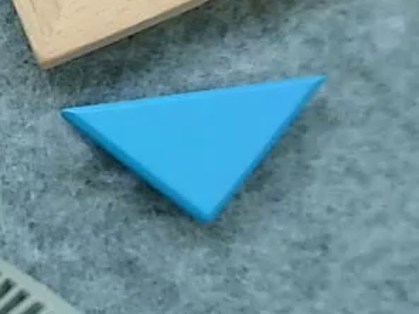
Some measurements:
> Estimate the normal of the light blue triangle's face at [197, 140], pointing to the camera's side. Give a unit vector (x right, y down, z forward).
[0.14, -0.06, -0.99]
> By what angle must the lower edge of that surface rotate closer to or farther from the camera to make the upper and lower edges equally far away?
Turn it 5 deg farther from the camera
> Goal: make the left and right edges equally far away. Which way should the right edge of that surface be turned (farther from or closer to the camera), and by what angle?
Turn it 7 deg closer to the camera
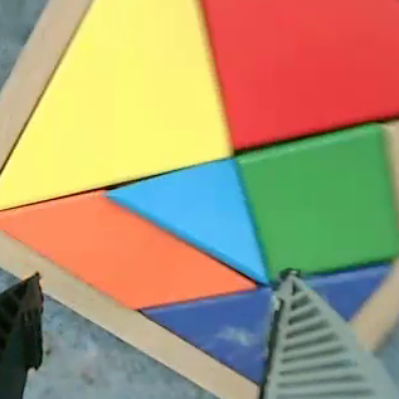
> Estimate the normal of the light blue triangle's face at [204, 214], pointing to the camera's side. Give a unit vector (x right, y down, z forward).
[0.09, 0.26, -0.96]
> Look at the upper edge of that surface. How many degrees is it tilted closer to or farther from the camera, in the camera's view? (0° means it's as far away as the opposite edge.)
17 deg closer
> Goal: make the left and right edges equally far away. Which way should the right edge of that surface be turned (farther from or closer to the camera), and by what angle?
Turn it 6 deg closer to the camera
